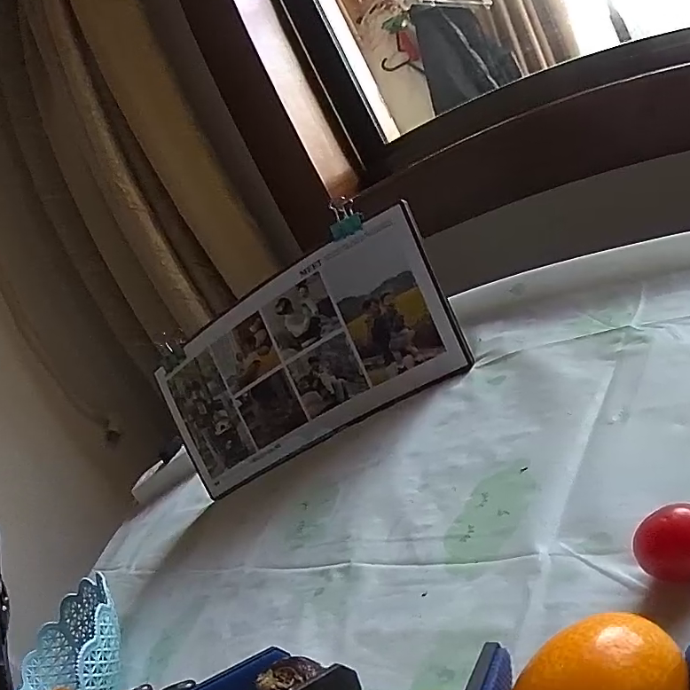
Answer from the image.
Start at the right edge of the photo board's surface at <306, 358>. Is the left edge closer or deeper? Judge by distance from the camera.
Deeper.
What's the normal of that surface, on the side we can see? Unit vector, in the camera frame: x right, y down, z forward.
(-0.41, 0.12, -0.91)
